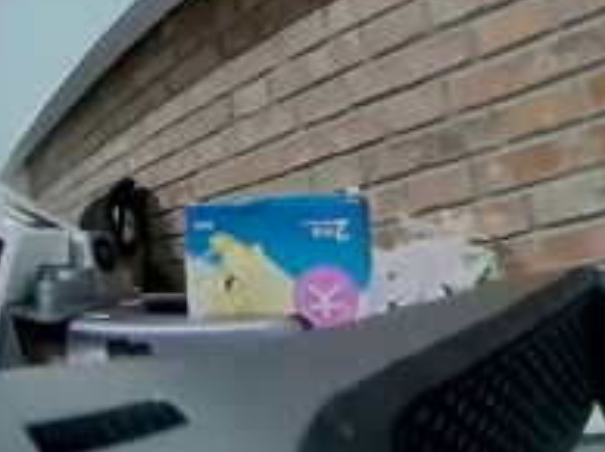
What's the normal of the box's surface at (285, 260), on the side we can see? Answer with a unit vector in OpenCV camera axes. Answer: (-0.37, 0.03, -0.93)
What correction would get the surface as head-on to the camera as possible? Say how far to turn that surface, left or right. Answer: Turn it right by 24°
